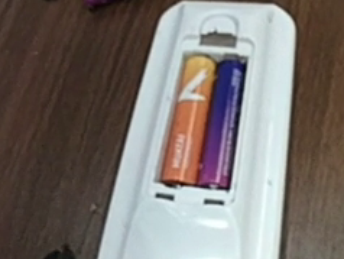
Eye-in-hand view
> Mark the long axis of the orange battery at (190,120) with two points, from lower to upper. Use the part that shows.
(176,184) and (204,56)
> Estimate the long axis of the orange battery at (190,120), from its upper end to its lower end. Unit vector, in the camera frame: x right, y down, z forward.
(-0.21, 0.88, -0.43)
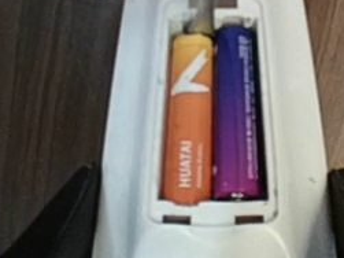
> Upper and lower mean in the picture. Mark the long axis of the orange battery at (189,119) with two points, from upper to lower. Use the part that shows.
(192,34) and (187,204)
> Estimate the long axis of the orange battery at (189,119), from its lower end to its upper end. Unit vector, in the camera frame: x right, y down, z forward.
(0.05, -0.91, 0.42)
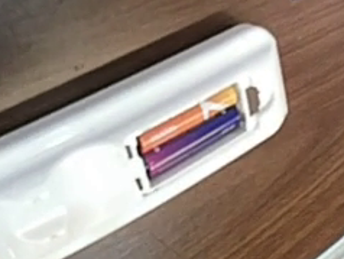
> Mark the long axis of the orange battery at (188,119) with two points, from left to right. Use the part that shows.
(138,146) and (238,92)
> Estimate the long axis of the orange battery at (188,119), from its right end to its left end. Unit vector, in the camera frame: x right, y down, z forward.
(-0.80, 0.43, -0.41)
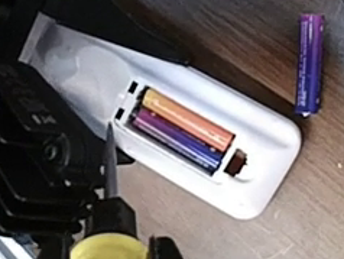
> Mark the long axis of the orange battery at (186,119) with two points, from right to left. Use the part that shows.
(229,144) and (143,94)
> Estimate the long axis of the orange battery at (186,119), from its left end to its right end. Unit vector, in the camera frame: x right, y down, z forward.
(0.86, 0.51, -0.05)
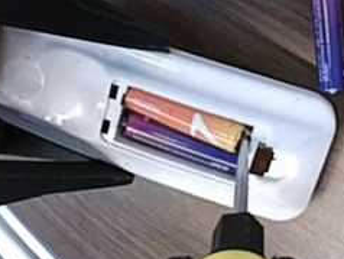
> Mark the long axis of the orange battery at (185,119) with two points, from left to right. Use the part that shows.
(124,96) and (246,141)
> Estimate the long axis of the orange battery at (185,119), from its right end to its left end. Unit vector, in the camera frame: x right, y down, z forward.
(-0.93, -0.35, 0.13)
